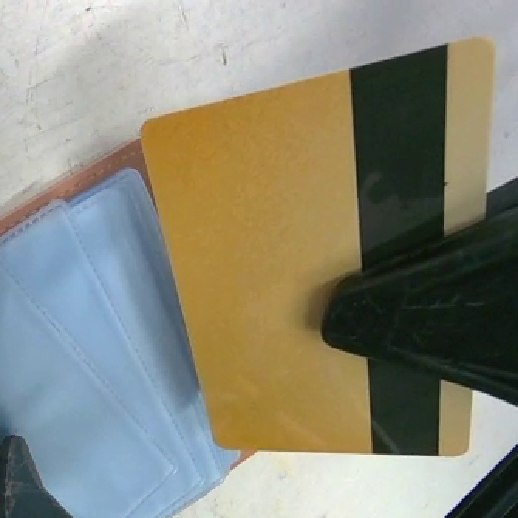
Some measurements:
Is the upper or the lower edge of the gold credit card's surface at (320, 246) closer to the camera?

upper

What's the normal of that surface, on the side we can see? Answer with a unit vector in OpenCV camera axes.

[-0.04, 0.45, -0.89]

